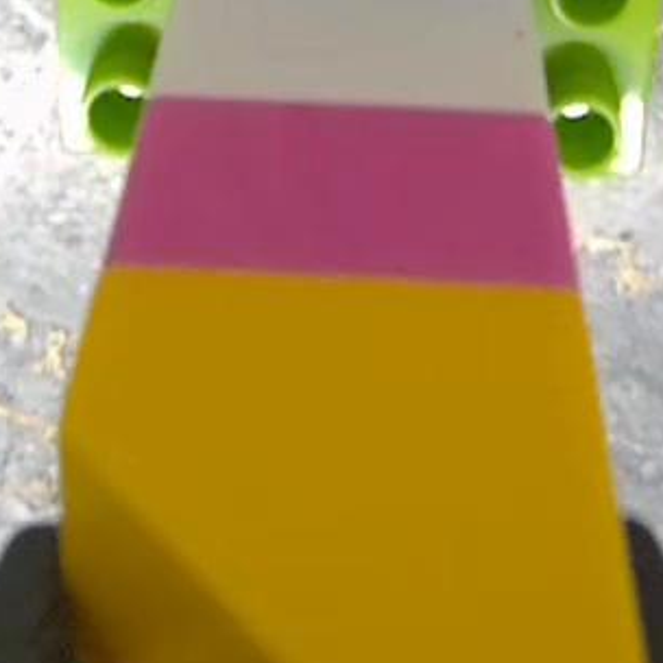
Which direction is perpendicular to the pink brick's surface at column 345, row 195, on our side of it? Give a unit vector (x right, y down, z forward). x=0.04, y=-0.75, z=-0.66
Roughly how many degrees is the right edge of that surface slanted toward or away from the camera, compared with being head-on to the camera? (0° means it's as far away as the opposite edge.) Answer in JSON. {"direction": "away", "degrees": 4}
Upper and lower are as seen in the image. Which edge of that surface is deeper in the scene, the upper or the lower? The upper edge.
